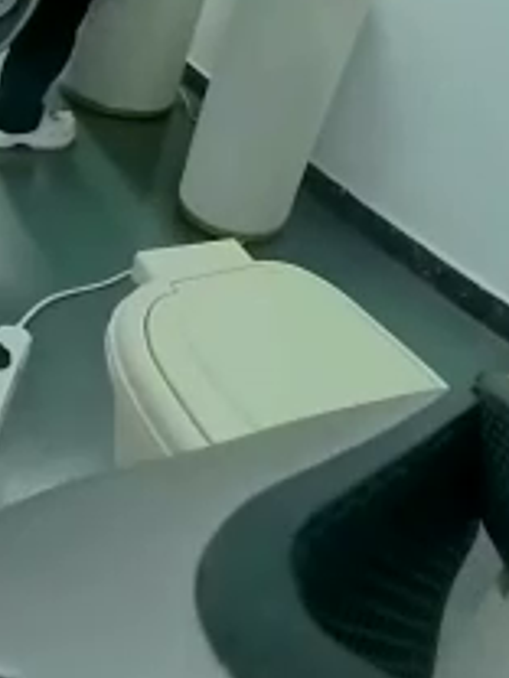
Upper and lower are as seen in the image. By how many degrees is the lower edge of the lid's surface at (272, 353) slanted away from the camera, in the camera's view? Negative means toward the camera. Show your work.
Normal (right, down, forward): (0.22, -0.72, -0.66)
Result: -46
